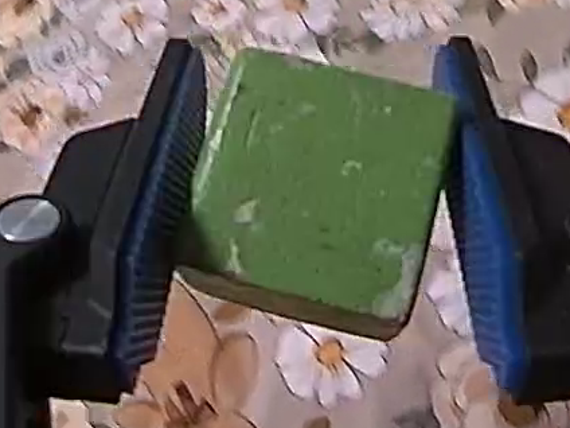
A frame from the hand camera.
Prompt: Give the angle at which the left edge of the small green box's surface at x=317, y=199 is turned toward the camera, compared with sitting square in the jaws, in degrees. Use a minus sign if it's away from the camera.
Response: 0

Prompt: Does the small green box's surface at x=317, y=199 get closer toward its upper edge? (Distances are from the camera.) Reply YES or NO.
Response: NO

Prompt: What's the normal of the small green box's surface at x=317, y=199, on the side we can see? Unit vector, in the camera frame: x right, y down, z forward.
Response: (-0.03, -0.23, -0.97)

